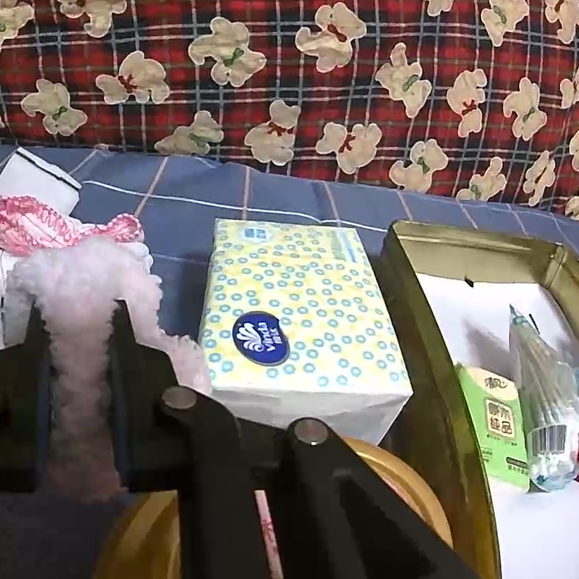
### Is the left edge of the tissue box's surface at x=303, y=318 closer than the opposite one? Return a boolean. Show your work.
Normal (right, down, forward): (0.18, -0.78, -0.60)
Result: True

